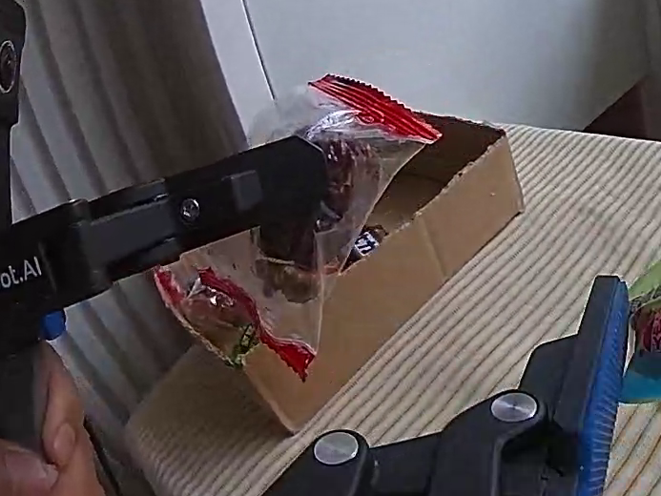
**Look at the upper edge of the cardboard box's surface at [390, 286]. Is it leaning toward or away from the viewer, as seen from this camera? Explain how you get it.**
Normal (right, down, forward): x=0.57, y=0.31, z=-0.76
Result: toward the viewer

